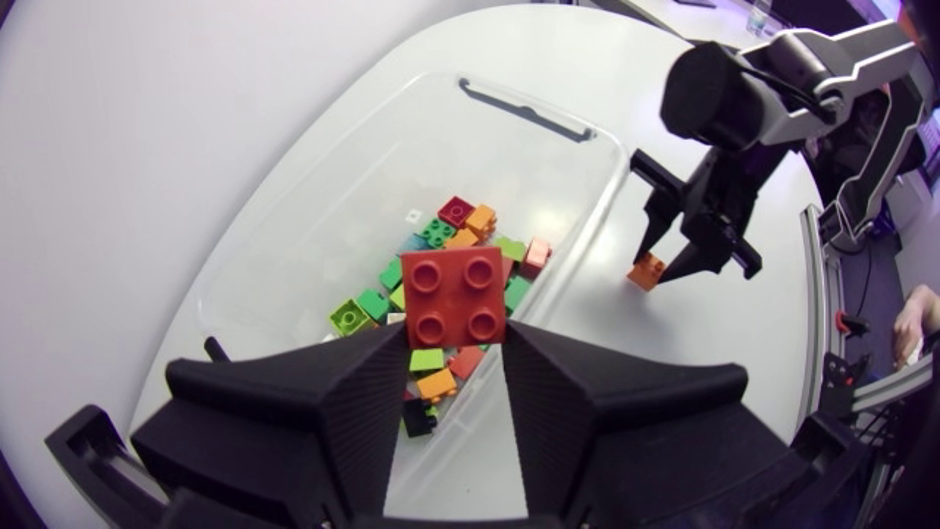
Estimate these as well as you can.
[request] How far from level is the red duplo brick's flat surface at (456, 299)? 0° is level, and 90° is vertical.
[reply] 24 deg
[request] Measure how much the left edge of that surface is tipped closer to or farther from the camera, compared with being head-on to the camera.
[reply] 0 deg
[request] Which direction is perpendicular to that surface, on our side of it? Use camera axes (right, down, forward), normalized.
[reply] (0.04, -0.02, -1.00)
